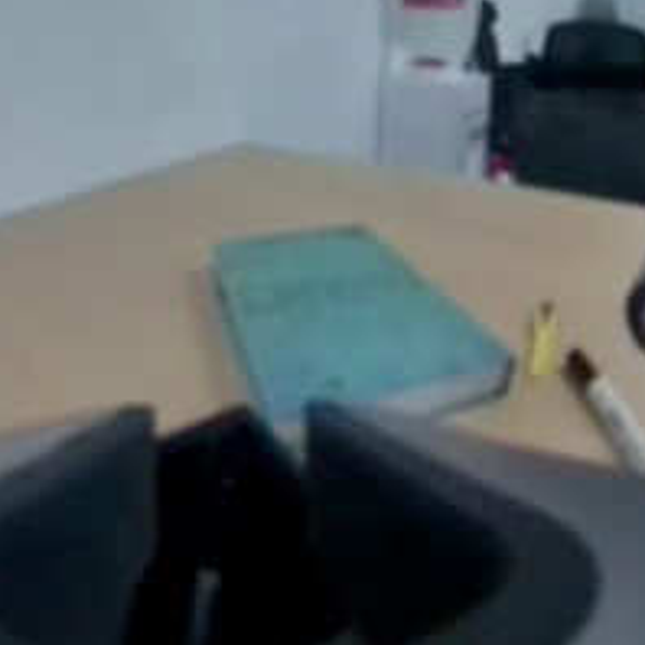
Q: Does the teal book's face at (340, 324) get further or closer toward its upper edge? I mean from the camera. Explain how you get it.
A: Normal (right, down, forward): (0.03, -0.82, -0.56)
Result: further
